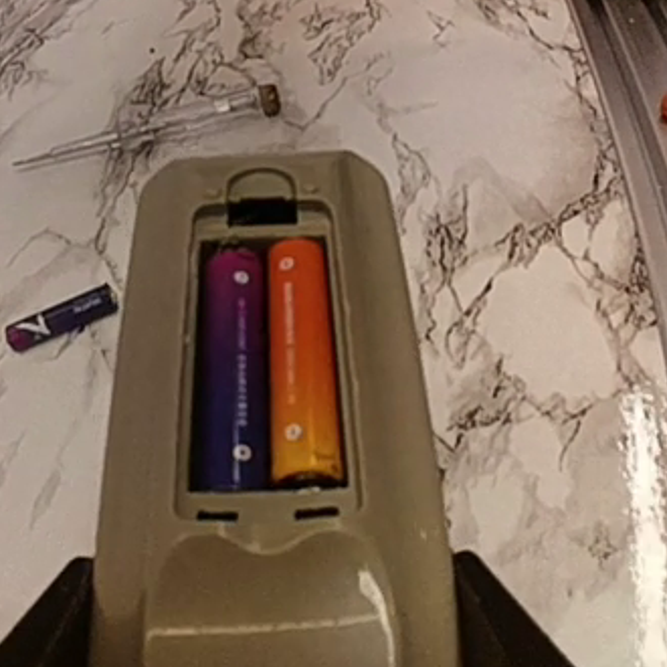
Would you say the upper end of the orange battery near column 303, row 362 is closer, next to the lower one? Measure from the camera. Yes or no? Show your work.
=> Ends: upper column 298, row 239; lower column 307, row 485
Axis, lower to upper (right, down, forward): [-0.06, -0.82, 0.57]
Result: no
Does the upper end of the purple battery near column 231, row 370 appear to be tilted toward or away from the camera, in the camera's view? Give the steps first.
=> Ends: upper column 234, row 249; lower column 229, row 490
Axis, lower to upper (right, down, forward): [-0.07, -0.83, 0.56]
Result: away
